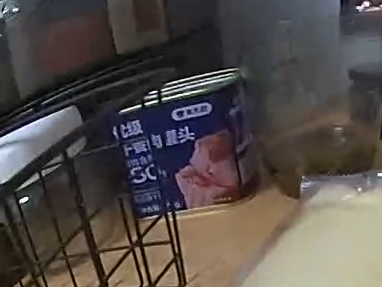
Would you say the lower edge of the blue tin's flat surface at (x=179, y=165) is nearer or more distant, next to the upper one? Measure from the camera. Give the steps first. Normal (right, down, forward): x=-0.34, y=0.38, z=-0.86
Result: more distant
